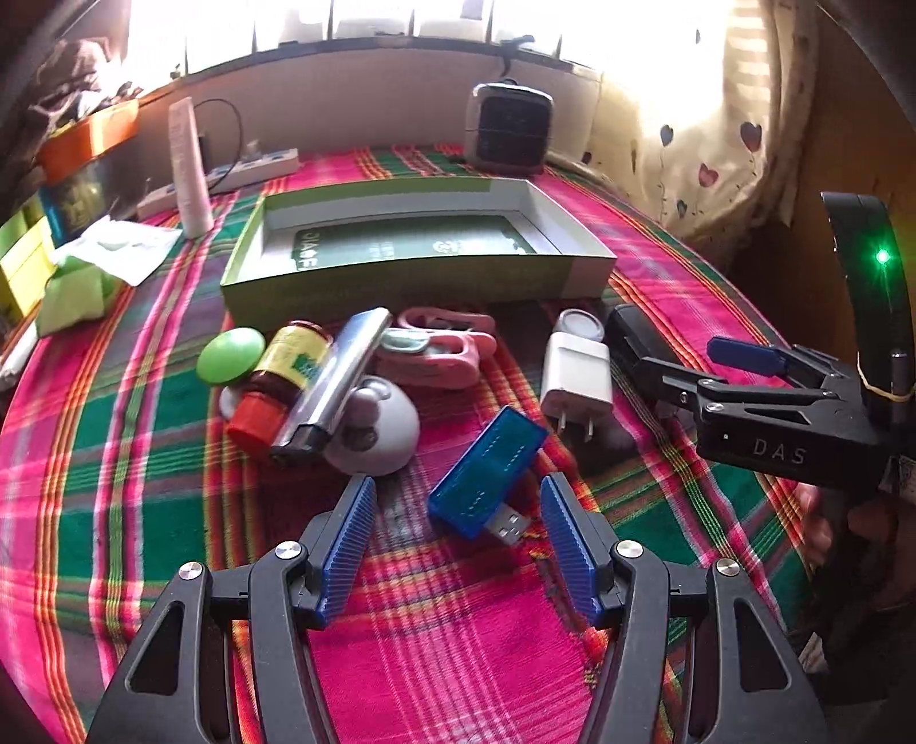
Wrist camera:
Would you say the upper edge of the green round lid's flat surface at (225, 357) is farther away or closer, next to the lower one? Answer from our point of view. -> farther away
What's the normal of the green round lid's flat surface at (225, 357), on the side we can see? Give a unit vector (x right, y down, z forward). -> (0.10, -0.64, -0.76)
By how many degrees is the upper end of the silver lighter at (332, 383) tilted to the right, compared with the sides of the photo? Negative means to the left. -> 28
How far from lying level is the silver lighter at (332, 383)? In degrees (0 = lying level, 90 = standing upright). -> 1°
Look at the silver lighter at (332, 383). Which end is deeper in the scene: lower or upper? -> the upper end
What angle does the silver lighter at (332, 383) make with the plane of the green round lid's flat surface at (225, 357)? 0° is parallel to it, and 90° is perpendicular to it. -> 1°
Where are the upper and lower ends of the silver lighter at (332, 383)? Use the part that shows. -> (378, 303) and (291, 464)
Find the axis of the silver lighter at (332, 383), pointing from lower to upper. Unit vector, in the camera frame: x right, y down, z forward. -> (0.21, -0.72, 0.66)
